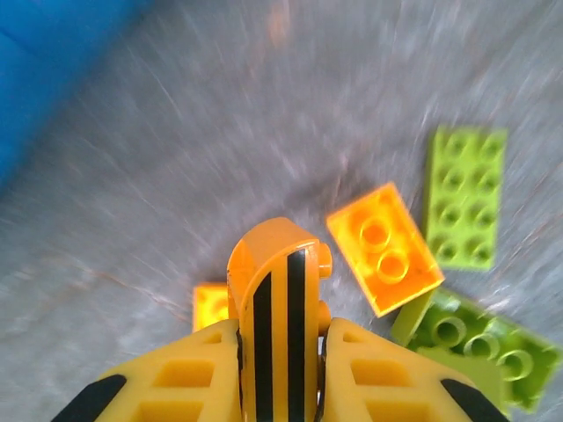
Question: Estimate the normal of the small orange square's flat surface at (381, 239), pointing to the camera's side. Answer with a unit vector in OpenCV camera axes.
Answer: x=-0.04, y=0.05, z=-1.00

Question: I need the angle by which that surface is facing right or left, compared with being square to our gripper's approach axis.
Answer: left by 2°

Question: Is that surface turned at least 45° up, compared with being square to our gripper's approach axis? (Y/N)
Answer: N

